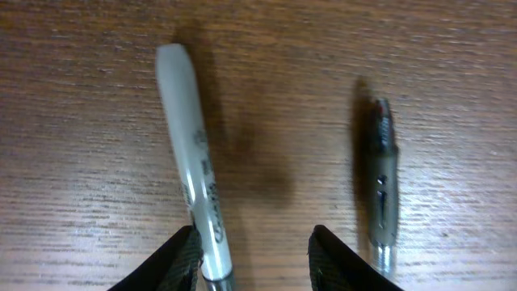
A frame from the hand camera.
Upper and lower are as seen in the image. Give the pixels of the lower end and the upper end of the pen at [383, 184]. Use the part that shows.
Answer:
[384, 276] and [382, 99]
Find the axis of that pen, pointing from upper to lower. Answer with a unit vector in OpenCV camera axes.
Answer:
(0.18, 0.92, 0.35)
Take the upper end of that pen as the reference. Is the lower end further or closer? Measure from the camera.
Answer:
further
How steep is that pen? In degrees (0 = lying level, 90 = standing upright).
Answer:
2 degrees
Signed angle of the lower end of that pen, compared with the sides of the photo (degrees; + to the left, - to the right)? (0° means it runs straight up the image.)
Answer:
-1
